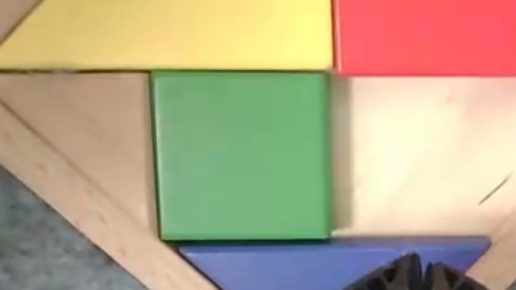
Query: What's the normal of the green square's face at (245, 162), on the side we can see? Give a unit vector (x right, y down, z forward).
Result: (-0.23, 0.12, -0.97)
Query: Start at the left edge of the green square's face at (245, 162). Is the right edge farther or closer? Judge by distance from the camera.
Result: Closer
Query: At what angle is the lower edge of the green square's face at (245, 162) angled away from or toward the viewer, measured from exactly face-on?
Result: 9 degrees away
